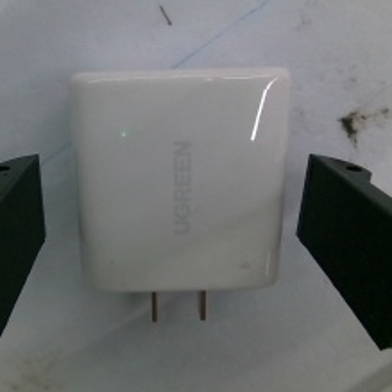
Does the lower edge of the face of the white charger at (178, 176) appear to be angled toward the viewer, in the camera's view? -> No
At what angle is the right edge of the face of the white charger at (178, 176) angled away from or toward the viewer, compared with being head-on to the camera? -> 5° away
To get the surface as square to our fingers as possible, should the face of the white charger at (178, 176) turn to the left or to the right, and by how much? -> Turn it 1° right
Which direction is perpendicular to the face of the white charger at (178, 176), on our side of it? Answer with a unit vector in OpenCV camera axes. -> (0.13, 0.27, -0.95)
